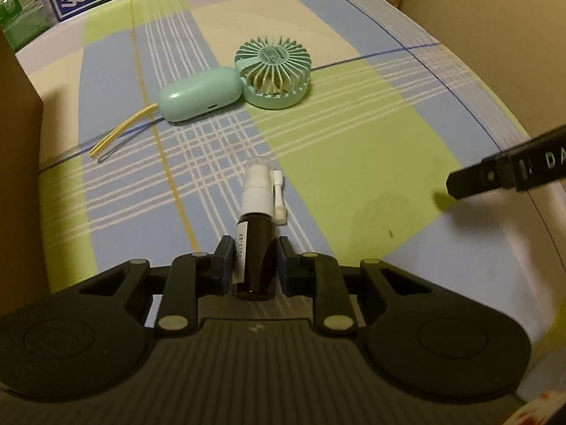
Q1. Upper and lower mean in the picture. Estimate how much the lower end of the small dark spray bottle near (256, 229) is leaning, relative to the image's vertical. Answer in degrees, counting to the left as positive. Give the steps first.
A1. Ends: lower (254, 300); upper (257, 158)
Result: 1

